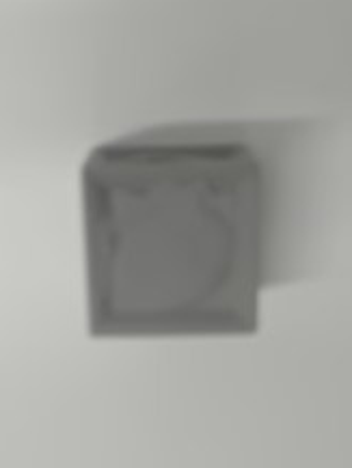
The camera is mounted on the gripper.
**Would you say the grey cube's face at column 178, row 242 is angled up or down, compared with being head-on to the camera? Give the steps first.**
Normal (right, down, forward): x=0.03, y=0.15, z=-0.99
Result: down

